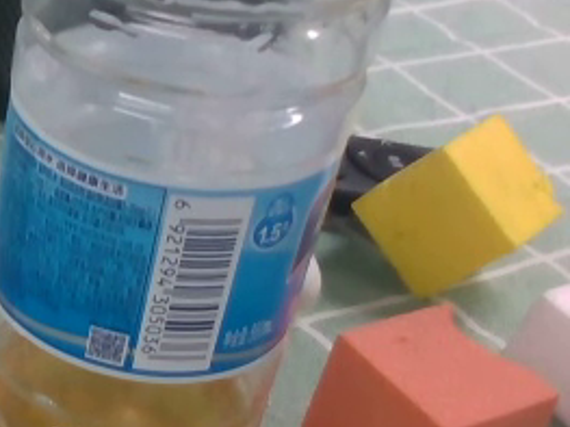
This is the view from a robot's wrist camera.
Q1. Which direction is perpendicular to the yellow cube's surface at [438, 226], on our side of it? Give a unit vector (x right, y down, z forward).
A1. (-0.61, 0.14, -0.78)

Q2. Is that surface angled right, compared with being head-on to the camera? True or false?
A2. false

